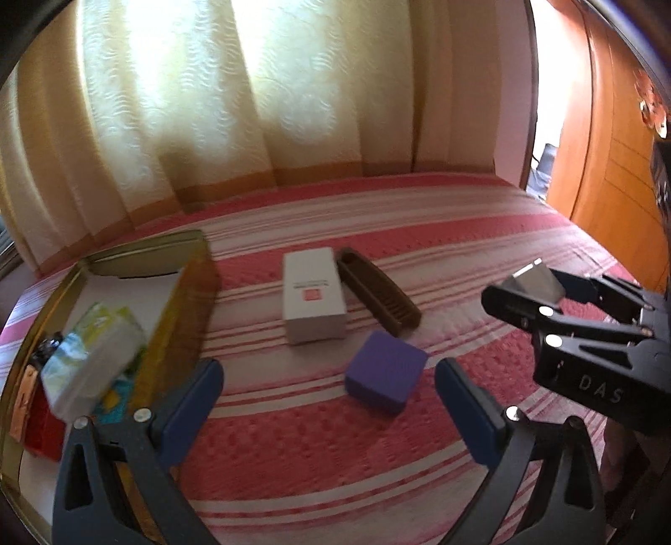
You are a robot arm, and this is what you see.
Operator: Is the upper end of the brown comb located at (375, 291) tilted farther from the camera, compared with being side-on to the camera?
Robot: yes
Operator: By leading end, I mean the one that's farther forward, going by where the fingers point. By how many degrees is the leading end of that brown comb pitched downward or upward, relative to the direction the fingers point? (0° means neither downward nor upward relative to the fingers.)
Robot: 25 deg up
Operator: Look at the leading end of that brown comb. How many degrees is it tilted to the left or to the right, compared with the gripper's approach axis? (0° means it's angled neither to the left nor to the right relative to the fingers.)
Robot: 27 deg left
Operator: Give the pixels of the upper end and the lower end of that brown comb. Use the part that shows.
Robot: (338, 251) and (411, 332)
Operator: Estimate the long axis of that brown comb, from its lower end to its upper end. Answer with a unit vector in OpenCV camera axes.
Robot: [-0.44, -0.55, 0.71]
